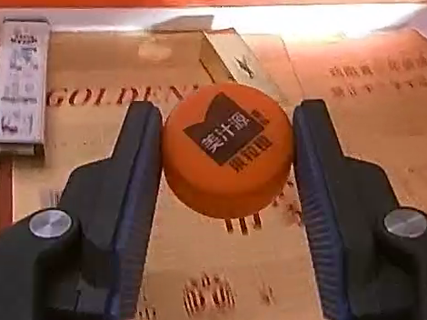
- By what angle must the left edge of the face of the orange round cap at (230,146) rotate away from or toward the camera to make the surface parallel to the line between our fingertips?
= Turn it 1° away from the camera.
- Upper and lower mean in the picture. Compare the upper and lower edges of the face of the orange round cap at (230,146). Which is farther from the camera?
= Upper.
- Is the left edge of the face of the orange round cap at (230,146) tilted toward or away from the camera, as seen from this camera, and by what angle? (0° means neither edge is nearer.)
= 2° toward.
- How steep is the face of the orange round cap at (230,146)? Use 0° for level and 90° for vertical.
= 11°.
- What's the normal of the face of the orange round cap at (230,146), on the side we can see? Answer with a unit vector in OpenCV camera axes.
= x=0.01, y=-0.43, z=-0.90
